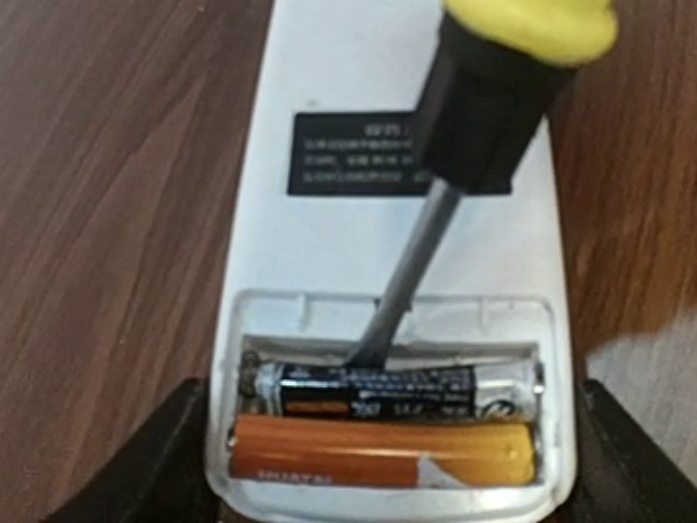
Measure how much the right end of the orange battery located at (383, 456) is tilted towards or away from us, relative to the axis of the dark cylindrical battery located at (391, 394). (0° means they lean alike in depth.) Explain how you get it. Ends: right (535, 455); left (232, 445)
Axis, left to right (right, down, forward): [1.00, 0.05, -0.02]
Other ends: right (541, 390); left (242, 387)
Other axis, left to right: [1.00, 0.01, -0.09]
Result: 4° away from us.
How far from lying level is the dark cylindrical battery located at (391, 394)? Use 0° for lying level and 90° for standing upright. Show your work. Ends: right (541, 390); left (242, 387)
Axis, left to right (right, down, forward): [1.00, 0.01, -0.09]
Up: [-0.42, -0.33, -0.85]
Result: 20°.
